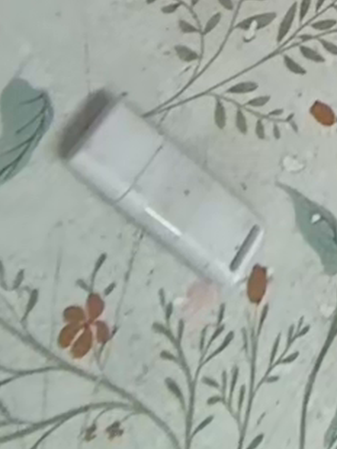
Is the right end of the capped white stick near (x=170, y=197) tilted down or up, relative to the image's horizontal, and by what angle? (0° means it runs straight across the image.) down by 39 deg
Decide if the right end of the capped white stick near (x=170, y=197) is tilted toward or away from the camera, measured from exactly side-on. away
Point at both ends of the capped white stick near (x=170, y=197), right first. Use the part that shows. (x=255, y=266) and (x=84, y=125)
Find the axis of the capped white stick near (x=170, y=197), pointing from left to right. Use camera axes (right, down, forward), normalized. [0.74, 0.61, 0.29]
